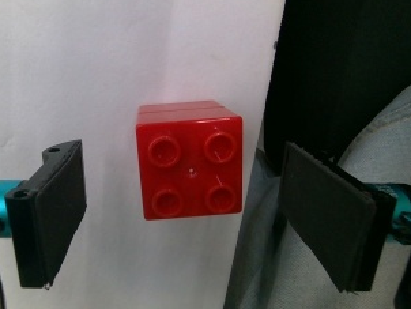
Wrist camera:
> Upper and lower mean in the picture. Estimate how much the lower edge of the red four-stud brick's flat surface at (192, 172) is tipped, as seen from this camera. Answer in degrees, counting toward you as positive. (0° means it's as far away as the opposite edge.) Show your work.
Normal (right, down, forward): (0.20, 0.22, -0.96)
Result: -16
